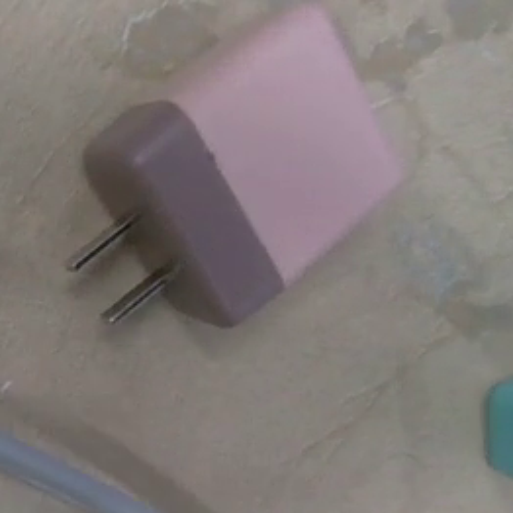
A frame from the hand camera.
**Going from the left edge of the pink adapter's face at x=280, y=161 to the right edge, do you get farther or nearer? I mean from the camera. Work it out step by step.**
Normal (right, down, forward): [0.48, 0.06, -0.87]
Result: Farther.

